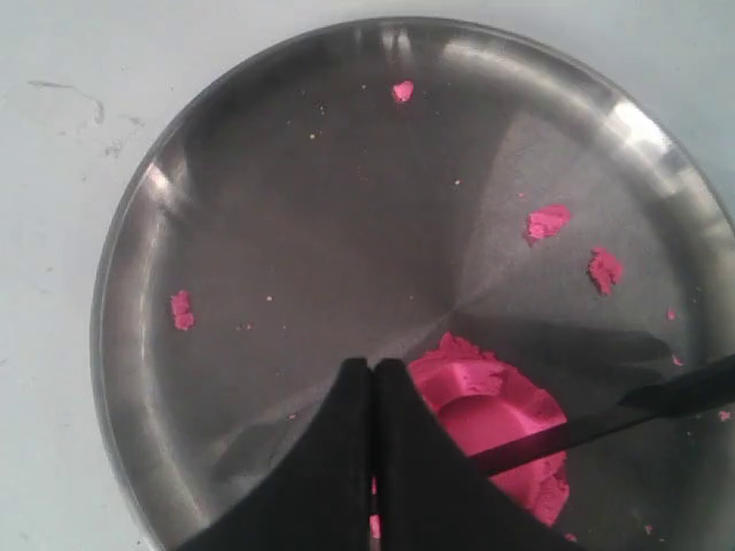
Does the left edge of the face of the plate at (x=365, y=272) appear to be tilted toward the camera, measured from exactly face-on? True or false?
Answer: True.
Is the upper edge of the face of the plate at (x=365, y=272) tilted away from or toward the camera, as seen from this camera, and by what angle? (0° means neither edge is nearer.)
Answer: 15° away.
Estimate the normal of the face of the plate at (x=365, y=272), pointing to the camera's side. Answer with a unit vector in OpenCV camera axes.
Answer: [0.16, -0.25, -0.95]
